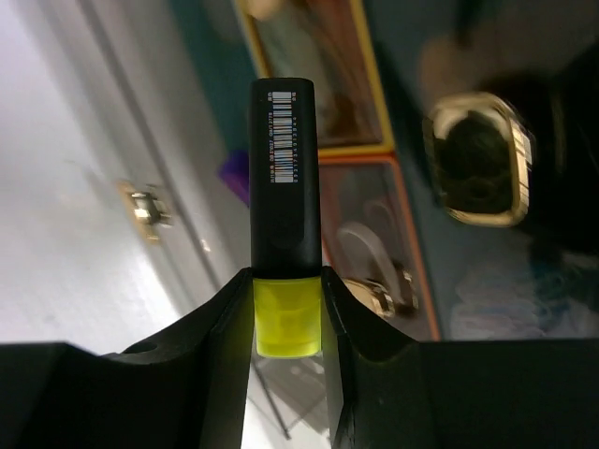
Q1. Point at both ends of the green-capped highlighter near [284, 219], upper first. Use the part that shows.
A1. [281, 78] and [287, 357]

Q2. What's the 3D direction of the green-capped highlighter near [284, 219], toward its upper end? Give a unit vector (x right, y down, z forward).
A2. [-0.02, -1.00, 0.10]

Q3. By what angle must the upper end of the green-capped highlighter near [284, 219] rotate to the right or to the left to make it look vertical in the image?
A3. Turn it 1° to the right

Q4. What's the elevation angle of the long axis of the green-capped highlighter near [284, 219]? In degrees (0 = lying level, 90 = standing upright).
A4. 12°

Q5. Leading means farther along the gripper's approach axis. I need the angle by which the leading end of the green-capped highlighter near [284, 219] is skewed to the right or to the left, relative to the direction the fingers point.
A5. 1° to the left

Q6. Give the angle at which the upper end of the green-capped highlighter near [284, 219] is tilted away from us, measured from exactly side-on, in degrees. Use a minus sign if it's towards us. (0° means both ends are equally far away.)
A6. 7

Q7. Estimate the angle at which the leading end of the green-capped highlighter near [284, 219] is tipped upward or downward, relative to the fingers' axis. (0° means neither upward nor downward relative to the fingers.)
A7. 35° upward

